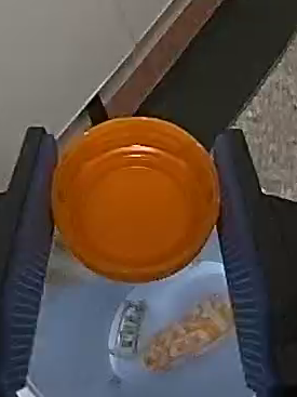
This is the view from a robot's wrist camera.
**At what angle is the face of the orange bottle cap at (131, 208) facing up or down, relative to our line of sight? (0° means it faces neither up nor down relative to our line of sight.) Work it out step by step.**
Normal (right, down, forward): (0.03, 0.01, -1.00)
Result: 1° down

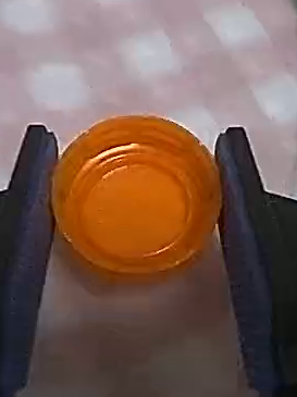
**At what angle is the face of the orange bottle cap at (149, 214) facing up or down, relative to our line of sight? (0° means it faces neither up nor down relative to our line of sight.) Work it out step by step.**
Normal (right, down, forward): (0.01, -0.13, -0.99)
Result: 6° up

